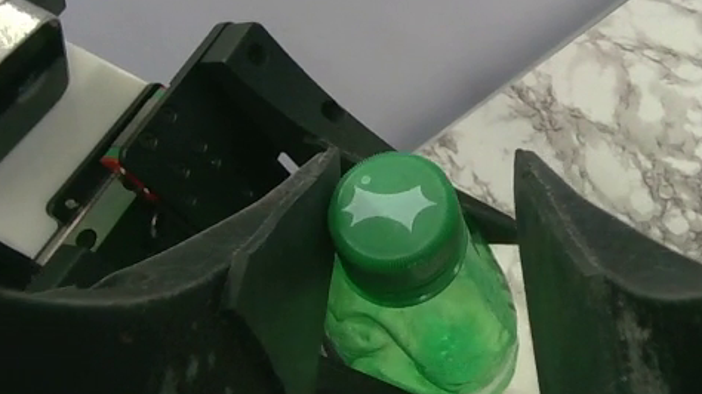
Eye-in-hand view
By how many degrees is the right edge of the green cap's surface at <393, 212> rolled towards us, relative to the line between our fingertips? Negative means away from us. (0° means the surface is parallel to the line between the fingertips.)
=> 3
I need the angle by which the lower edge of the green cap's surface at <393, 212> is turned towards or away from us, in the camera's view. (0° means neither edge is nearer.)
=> 26° towards us
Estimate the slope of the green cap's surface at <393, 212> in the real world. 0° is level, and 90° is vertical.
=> 16°
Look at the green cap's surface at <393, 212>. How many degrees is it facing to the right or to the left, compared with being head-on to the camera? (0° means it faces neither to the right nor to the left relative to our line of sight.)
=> 10° to the left
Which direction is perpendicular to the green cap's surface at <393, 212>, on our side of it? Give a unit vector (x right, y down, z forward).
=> x=-0.21, y=-0.46, z=-0.86
